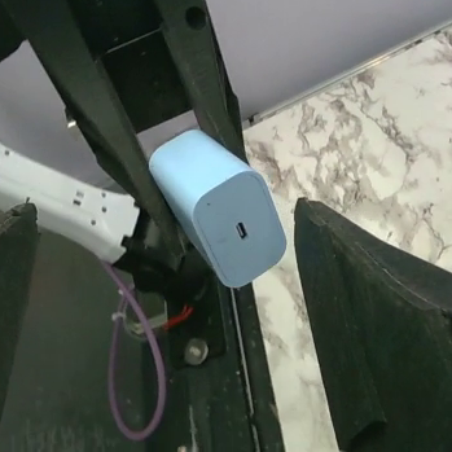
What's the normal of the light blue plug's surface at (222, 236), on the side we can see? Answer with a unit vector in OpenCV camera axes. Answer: (0.31, 0.46, -0.83)
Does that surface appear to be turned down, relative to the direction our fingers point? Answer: No
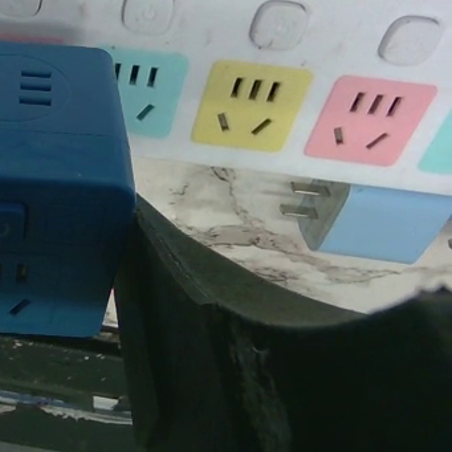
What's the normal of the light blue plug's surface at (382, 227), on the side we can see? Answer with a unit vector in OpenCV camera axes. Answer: (0.16, 0.68, -0.71)
